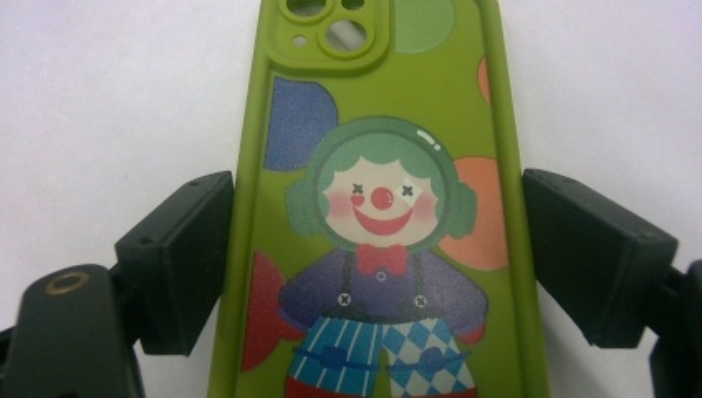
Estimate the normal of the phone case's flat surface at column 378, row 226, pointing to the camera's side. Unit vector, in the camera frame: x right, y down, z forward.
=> x=-0.03, y=-0.31, z=-0.95
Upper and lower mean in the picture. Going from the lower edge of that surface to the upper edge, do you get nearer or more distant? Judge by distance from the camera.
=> More distant.
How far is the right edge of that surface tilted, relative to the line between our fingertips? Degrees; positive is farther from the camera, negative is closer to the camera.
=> -2
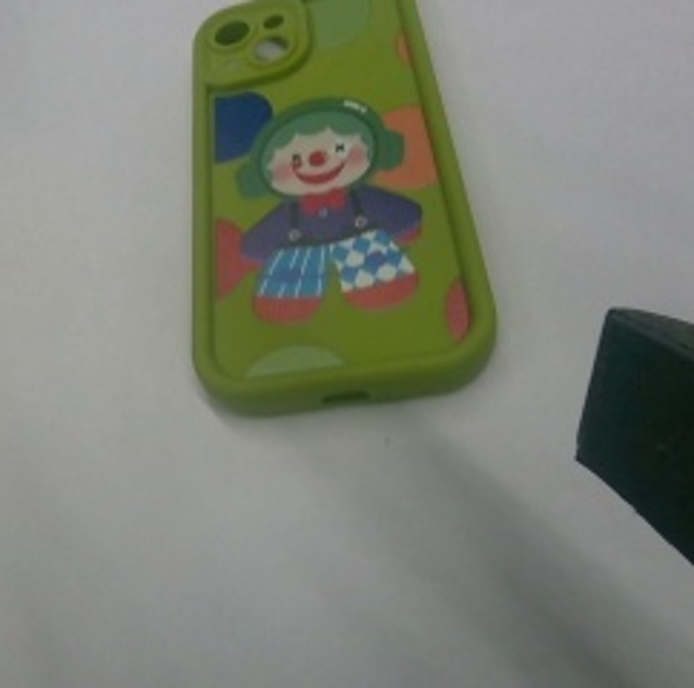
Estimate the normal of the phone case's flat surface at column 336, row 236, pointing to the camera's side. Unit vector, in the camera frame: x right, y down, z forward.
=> x=-0.10, y=-0.45, z=-0.89
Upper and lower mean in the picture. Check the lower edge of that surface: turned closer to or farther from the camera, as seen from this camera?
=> Closer.
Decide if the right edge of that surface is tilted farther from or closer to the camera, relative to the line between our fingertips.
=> Closer.
